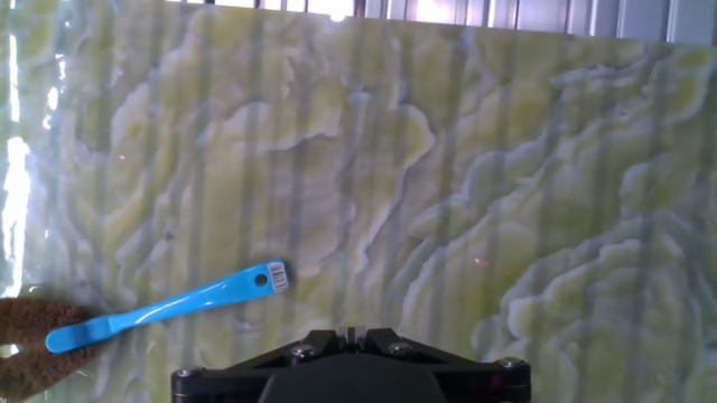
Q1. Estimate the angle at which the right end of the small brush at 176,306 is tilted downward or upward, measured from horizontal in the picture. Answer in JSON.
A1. {"direction": "up", "degrees": 16}

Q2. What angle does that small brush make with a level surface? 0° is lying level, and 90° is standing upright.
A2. 3 deg

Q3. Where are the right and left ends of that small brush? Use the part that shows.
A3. 286,273 and 46,344

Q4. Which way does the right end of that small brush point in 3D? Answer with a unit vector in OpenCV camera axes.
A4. x=0.96, y=-0.28, z=0.01

